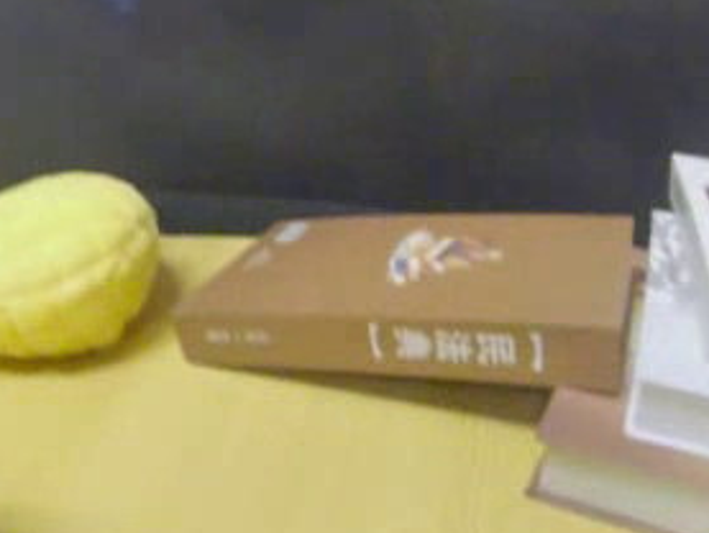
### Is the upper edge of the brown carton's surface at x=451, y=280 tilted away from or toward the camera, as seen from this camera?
Away.

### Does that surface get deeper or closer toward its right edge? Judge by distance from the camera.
Closer.

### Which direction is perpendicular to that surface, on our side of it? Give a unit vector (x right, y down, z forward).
(-0.18, -0.91, -0.37)

